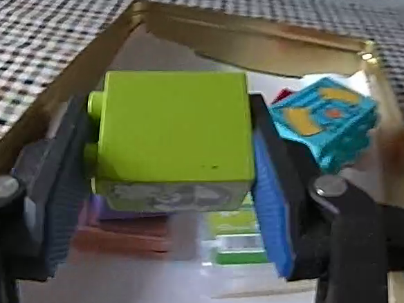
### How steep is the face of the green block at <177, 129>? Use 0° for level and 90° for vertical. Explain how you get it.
Normal (right, down, forward): [0.06, -0.31, -0.95]
Up: [0.12, -0.74, -0.66]
Result: 30°

